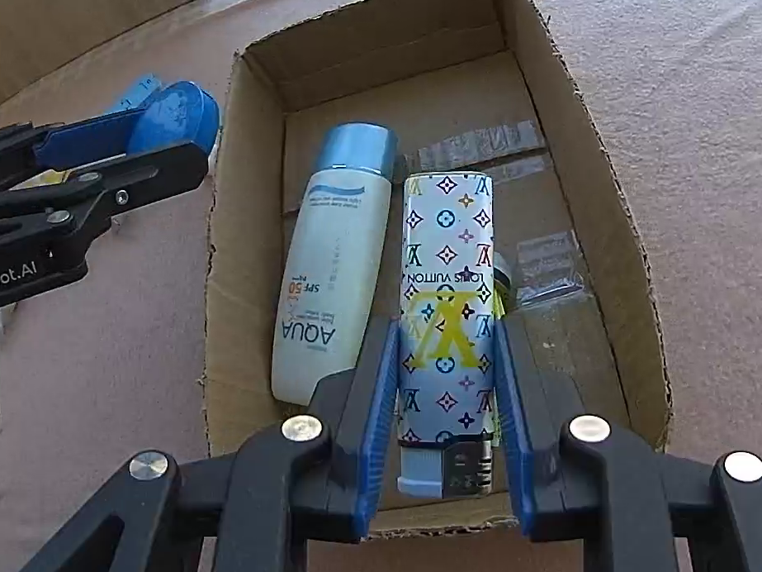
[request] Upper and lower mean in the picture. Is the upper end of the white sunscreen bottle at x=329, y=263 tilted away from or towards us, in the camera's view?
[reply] away
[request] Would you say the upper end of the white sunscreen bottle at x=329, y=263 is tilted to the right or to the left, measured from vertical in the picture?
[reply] right
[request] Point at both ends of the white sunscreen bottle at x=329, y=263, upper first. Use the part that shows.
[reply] x=361, y=120 and x=304, y=405
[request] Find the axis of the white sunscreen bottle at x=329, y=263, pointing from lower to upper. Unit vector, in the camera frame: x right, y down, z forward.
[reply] (0.16, -0.96, 0.24)
